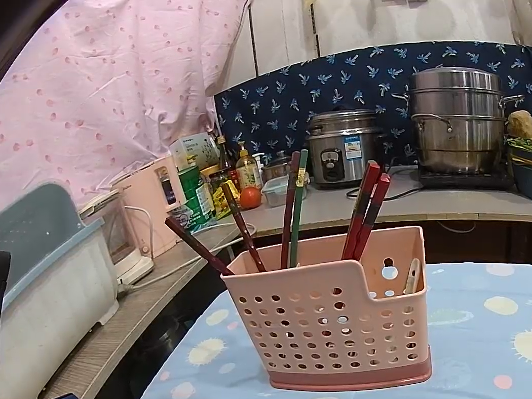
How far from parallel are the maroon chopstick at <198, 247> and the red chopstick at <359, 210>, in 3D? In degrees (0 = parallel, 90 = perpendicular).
45°.
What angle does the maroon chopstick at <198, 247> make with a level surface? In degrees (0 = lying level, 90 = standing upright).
65°.
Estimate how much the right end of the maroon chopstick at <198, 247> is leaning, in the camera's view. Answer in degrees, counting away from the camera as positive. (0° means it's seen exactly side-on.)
12
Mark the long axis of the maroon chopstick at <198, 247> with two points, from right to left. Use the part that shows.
<231, 277> and <166, 218>
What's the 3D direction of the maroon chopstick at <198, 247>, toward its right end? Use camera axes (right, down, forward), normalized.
x=0.64, y=0.72, z=0.26
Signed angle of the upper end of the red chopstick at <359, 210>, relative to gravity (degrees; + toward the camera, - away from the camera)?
11
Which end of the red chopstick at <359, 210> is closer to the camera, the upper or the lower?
Upper.
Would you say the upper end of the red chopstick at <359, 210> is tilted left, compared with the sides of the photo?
No.
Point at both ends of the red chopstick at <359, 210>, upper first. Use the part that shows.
<375, 161> and <345, 260>
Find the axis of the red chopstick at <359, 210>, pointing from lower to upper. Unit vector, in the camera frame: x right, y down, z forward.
x=0.08, y=-0.90, z=-0.42
